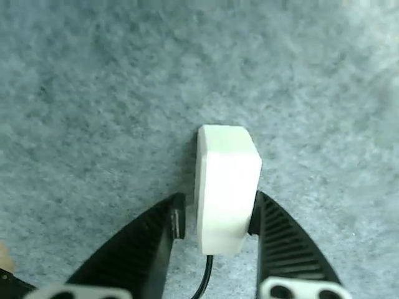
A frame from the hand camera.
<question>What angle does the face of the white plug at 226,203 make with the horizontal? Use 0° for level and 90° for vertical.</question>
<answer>5°.</answer>
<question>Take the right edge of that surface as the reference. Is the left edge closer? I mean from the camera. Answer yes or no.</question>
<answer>Yes.</answer>
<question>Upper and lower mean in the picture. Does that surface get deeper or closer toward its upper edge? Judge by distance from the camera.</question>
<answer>Closer.</answer>
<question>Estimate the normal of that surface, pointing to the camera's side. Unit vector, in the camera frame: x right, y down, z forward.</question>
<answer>(0.08, 0.53, -0.85)</answer>
